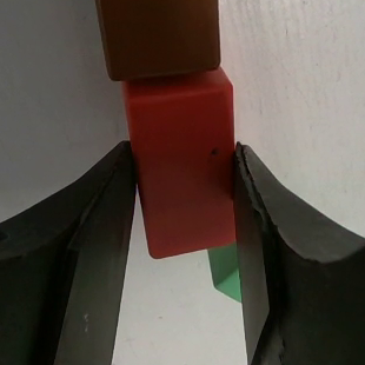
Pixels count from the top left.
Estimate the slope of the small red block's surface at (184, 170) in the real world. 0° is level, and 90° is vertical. 2 degrees
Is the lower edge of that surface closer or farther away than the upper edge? farther away
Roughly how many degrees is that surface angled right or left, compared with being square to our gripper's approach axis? 10 degrees right
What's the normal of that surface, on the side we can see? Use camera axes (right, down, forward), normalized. x=0.12, y=0.59, z=-0.80
